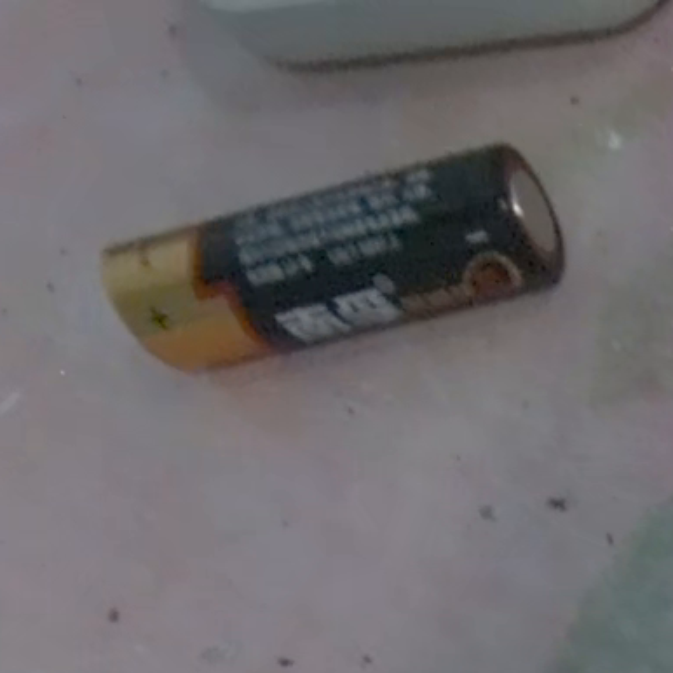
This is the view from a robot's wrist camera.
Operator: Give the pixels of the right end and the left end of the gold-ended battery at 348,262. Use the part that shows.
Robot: 552,207 and 123,322
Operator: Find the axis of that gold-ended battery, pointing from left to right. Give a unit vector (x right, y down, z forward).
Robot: x=0.79, y=-0.31, z=-0.53
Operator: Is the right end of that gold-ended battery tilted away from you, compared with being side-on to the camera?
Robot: no
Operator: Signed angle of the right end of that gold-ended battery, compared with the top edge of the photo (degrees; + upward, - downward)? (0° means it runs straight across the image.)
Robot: 15
